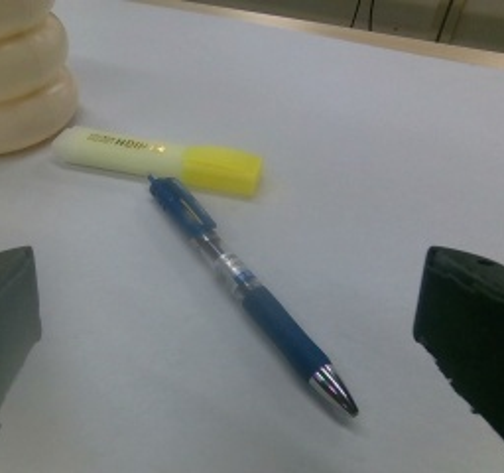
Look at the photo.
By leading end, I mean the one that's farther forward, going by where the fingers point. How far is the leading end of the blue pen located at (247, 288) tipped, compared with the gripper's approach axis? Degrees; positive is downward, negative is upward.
-25
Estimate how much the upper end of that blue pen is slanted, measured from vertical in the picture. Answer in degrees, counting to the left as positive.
39
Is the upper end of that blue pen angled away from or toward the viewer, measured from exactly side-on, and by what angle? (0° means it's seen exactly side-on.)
away by 34 degrees
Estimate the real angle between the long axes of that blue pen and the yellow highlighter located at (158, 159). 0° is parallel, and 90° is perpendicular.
44 degrees
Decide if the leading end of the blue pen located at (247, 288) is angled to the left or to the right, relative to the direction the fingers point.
left
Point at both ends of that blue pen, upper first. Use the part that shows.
(154, 173) and (352, 417)
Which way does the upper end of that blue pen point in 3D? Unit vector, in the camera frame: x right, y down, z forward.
x=-0.56, y=-0.61, z=0.56
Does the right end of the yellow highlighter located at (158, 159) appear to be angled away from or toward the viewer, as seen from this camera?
toward
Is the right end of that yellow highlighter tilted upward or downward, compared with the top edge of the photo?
down
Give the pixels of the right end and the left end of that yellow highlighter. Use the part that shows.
(260, 176) and (52, 142)
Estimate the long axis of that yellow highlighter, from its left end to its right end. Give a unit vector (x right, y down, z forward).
x=0.98, y=0.20, z=-0.10
